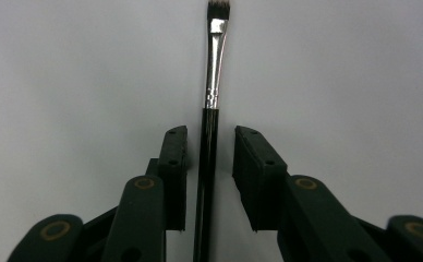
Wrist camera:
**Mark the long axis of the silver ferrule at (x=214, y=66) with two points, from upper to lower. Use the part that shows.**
(x=218, y=19) and (x=211, y=108)

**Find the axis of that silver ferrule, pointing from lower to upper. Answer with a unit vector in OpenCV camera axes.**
(0.08, -1.00, -0.04)

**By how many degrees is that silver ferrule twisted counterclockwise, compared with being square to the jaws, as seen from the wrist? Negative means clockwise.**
-4

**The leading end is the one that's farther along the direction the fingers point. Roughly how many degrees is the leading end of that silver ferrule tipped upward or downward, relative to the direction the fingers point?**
75° upward

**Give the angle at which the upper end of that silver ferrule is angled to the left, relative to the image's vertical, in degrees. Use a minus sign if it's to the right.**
-5

